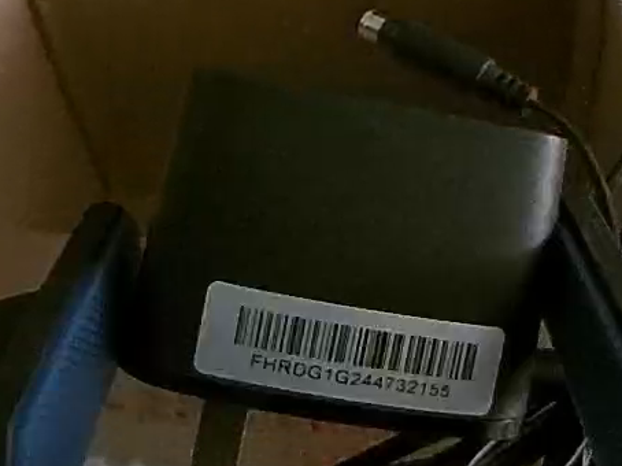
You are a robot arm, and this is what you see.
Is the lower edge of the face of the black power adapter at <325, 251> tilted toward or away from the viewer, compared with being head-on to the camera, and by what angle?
4 degrees toward
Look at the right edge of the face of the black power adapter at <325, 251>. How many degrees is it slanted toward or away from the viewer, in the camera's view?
3 degrees away
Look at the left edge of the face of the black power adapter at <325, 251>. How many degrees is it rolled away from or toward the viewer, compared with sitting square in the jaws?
3 degrees toward
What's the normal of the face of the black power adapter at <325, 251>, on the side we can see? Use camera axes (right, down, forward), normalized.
(0.03, -0.09, -1.00)
